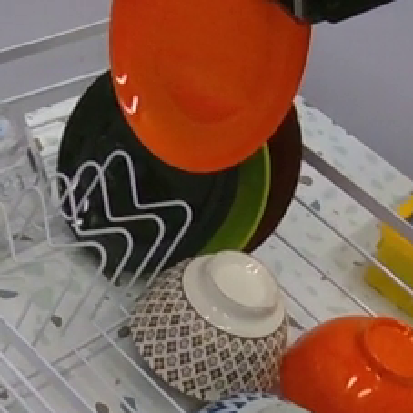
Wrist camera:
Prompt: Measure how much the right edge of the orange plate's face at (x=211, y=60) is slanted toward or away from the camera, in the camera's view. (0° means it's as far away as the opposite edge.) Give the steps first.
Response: Normal (right, down, forward): (-0.67, 0.22, -0.71)
Result: Toward by 42 degrees

